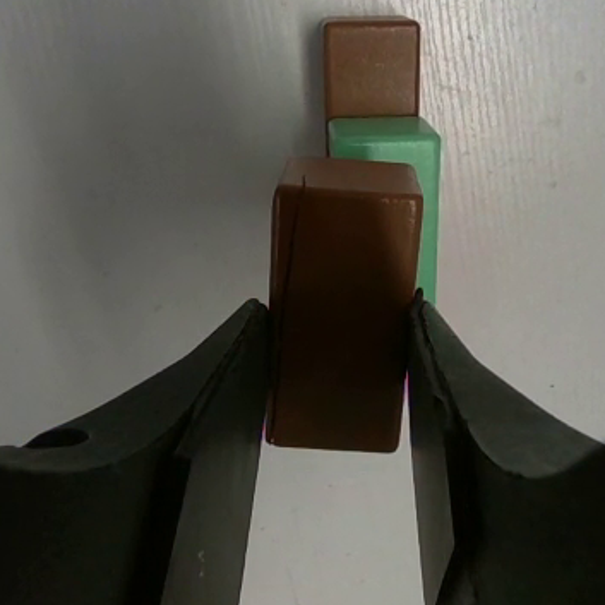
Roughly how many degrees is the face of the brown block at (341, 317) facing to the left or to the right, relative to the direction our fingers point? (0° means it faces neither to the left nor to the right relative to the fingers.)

left by 1 degree

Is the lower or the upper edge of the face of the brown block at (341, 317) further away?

lower

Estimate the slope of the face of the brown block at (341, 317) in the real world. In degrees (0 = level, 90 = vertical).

7 degrees

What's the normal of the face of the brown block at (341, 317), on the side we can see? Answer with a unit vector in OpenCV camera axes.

(-0.11, 0.41, -0.90)

